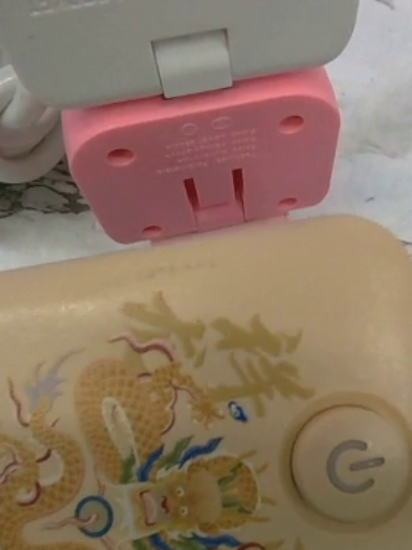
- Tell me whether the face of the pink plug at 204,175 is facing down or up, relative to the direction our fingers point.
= down
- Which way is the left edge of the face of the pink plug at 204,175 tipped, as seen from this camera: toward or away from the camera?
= toward the camera
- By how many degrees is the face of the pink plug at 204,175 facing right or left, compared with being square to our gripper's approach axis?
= 15 degrees right
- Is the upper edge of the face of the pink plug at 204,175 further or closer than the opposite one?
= closer
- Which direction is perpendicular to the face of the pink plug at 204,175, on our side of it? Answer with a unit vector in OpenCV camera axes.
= [0.20, 0.88, -0.43]
